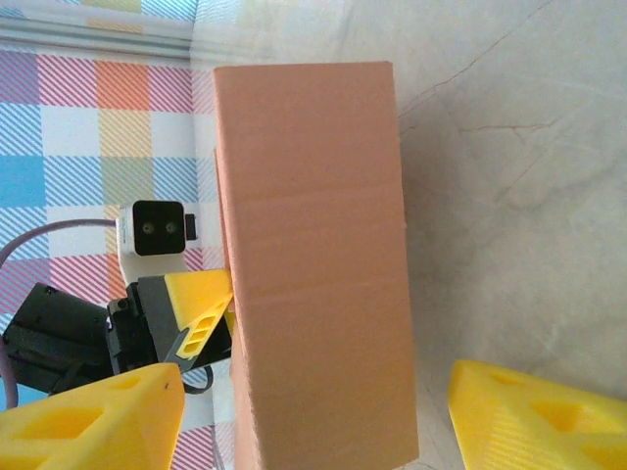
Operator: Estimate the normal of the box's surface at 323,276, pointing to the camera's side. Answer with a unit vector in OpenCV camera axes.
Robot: [0.22, 0.07, -0.97]
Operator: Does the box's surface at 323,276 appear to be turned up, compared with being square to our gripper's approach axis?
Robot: Yes
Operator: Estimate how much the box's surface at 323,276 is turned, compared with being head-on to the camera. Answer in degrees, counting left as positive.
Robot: -14
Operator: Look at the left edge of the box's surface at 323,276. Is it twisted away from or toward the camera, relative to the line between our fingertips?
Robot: Toward the camera
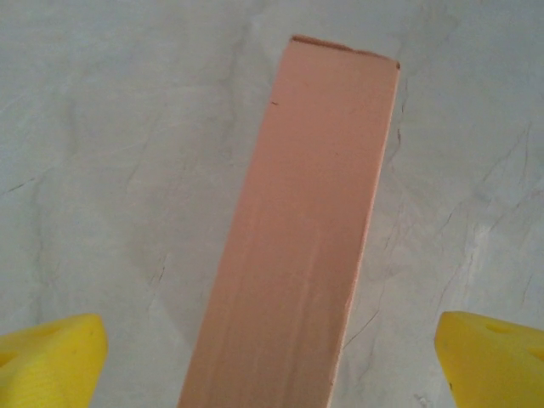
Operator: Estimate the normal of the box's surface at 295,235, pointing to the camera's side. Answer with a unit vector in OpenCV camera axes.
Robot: [-0.04, -0.24, -0.97]
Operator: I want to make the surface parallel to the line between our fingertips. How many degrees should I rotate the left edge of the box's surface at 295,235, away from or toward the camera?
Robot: Turn it toward the camera by 3 degrees
